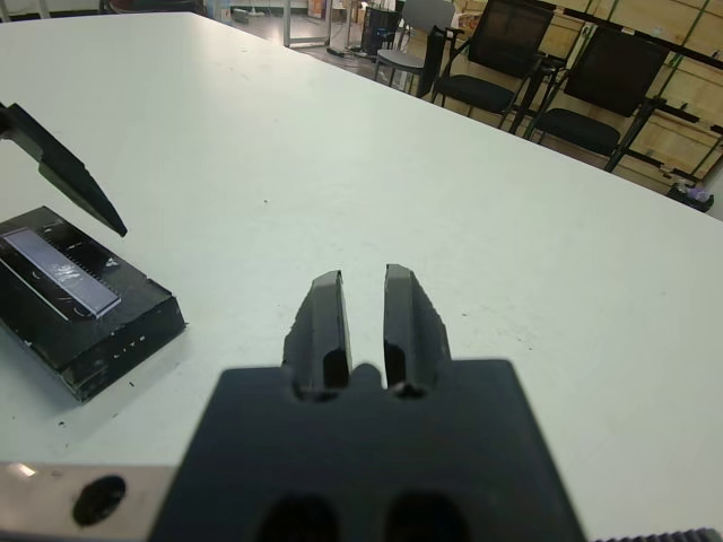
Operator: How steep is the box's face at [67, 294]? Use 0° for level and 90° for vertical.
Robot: 0 degrees
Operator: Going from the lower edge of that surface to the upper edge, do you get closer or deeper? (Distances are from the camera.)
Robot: deeper
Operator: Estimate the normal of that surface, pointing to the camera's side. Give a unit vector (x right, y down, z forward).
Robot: [0.16, -0.73, -0.66]
